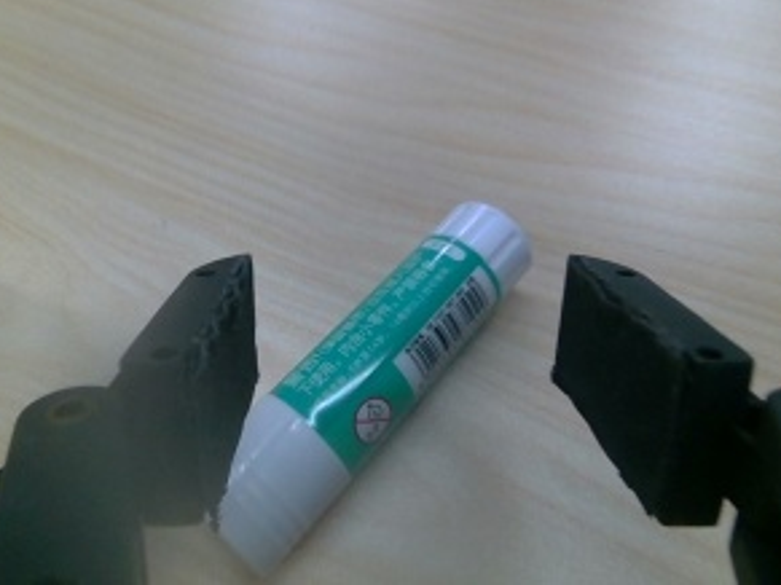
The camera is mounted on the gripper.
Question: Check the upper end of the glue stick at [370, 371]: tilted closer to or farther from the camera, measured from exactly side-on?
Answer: Farther

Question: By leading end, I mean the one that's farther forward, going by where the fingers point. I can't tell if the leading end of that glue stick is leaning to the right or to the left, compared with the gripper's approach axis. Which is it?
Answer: Right

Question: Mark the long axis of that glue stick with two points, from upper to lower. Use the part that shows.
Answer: [505, 215] and [223, 540]

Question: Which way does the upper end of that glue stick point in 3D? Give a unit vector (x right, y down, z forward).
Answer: (0.62, -0.67, 0.41)

